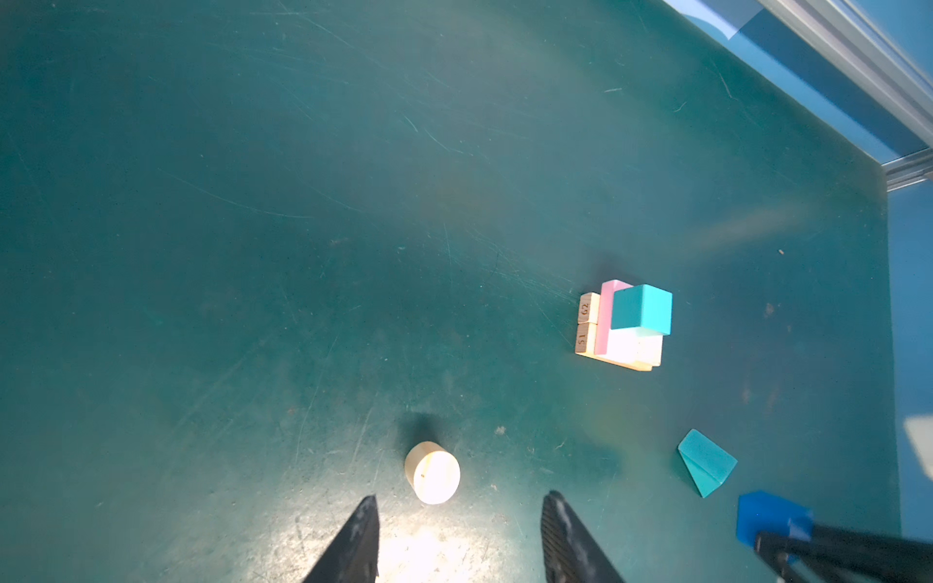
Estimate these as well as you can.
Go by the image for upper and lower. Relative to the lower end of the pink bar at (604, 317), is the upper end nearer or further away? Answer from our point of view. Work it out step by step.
Ends: upper (609, 279); lower (600, 355)
Axis, lower to upper (right, down, forward): (0.19, -0.95, 0.23)
Result: further away
